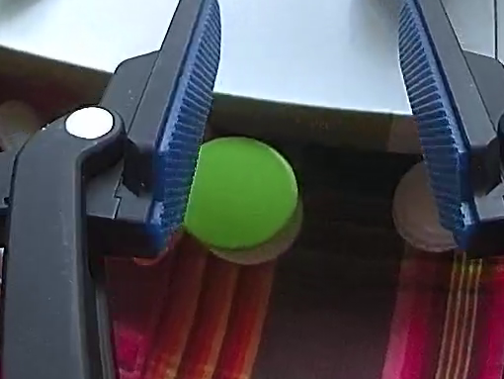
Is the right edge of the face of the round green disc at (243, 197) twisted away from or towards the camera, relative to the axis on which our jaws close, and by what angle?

3° towards the camera

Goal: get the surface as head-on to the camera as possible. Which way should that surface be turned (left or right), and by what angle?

turn it 8° right

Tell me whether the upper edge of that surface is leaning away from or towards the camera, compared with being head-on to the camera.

away from the camera

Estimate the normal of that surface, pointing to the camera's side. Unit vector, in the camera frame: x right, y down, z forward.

(-0.13, -0.24, -0.96)

